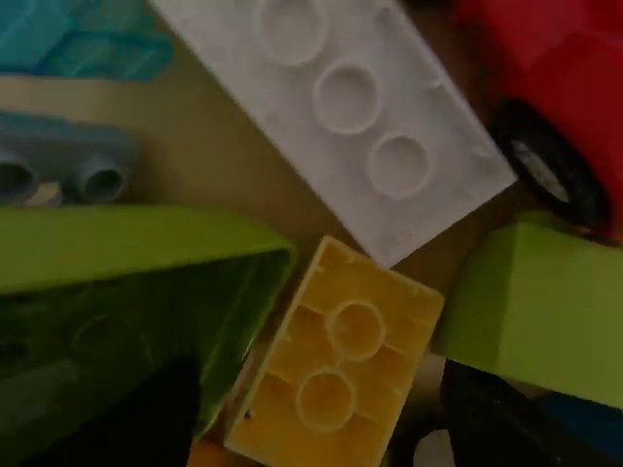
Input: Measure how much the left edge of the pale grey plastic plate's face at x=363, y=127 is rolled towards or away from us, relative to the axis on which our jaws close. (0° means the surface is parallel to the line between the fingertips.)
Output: away by 3°
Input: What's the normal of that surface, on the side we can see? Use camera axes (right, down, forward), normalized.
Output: (-0.08, 0.32, -0.94)
